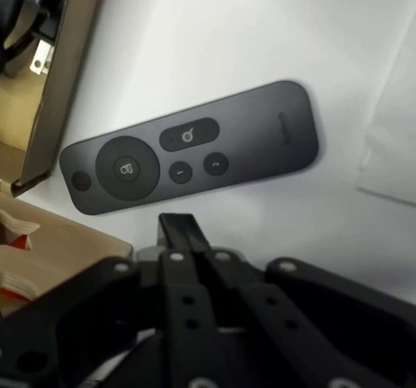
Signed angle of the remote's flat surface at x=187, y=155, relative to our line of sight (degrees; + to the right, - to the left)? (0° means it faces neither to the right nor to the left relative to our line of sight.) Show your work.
Normal (right, down, forward): x=-0.09, y=0.26, z=-0.96
Result: -8

